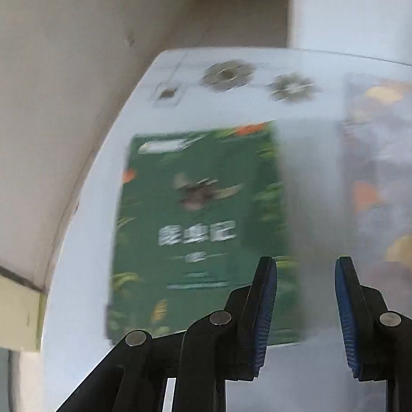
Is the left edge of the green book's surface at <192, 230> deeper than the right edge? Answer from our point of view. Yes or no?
yes
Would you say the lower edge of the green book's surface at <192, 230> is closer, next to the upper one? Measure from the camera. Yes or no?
yes
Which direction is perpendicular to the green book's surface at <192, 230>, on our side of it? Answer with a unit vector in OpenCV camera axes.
x=-0.22, y=-0.46, z=-0.86
